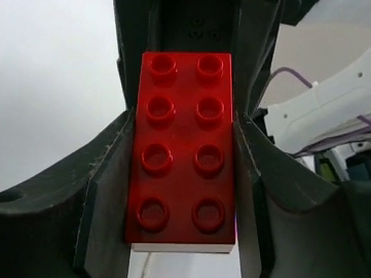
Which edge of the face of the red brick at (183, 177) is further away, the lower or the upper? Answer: upper
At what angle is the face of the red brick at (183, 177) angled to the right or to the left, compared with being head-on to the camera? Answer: left by 2 deg
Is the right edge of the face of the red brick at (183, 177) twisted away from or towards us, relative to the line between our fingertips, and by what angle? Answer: away by 1 deg
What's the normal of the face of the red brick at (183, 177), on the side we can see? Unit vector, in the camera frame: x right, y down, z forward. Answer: [-0.03, -0.41, -0.91]
